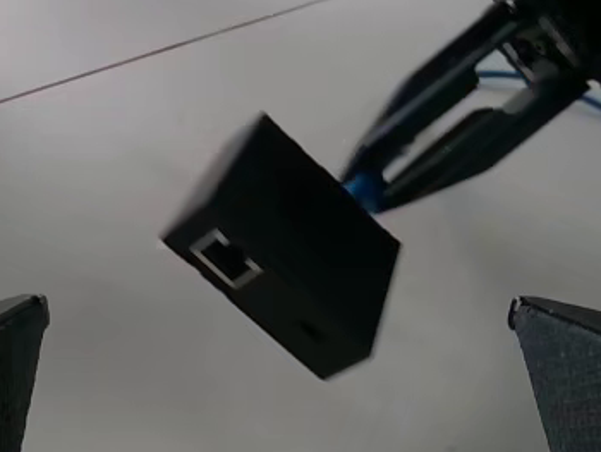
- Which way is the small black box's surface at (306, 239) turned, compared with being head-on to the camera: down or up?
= up
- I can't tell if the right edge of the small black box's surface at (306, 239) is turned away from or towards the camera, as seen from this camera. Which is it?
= away from the camera
